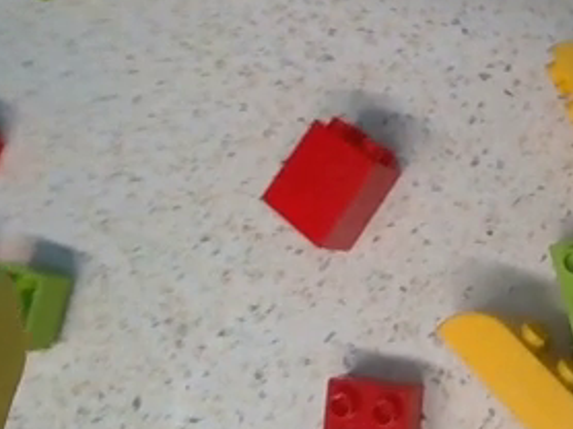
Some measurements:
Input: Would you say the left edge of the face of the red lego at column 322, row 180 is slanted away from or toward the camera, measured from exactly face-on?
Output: away
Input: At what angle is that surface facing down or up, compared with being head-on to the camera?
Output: up by 6 deg
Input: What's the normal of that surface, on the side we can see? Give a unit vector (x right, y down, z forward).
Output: x=-0.45, y=-0.07, z=-0.89
